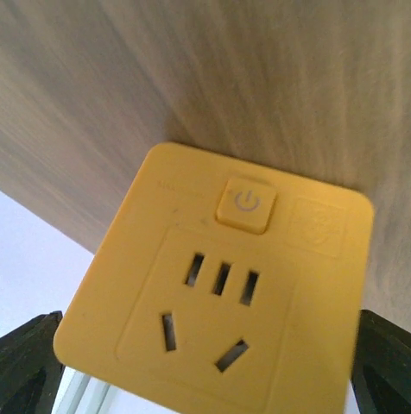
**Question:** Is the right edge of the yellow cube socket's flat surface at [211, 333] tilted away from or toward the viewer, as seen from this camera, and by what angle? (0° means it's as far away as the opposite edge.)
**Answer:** Toward by 1°.

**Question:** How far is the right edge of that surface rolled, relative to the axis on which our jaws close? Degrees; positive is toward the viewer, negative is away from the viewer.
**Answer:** 1

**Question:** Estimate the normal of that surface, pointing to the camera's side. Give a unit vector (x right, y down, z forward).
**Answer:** (-0.03, -0.42, -0.91)

